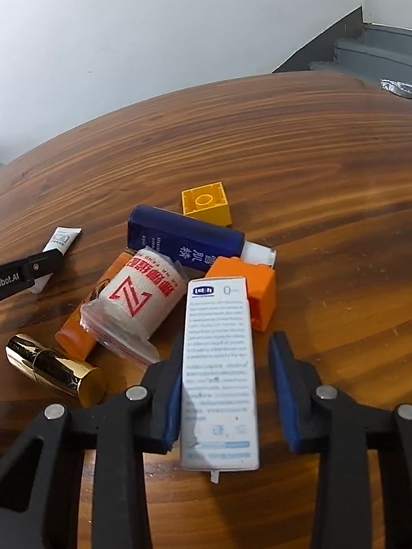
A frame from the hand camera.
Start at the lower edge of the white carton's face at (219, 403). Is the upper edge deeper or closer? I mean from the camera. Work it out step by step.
Normal (right, down, forward): [-0.14, -0.63, -0.77]
Result: Deeper.
